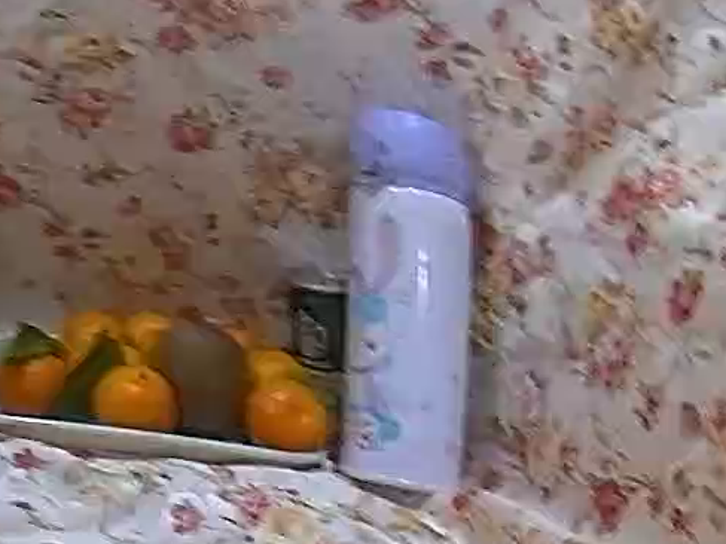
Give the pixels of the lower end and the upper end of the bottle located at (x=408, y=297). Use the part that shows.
(x=397, y=487) and (x=405, y=109)
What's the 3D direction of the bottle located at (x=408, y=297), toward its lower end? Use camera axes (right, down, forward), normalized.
x=-0.09, y=0.99, z=-0.13
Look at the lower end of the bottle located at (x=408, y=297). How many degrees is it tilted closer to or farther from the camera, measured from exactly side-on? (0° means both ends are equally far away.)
Closer by 7°.
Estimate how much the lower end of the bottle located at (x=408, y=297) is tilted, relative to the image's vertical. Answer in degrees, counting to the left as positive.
1
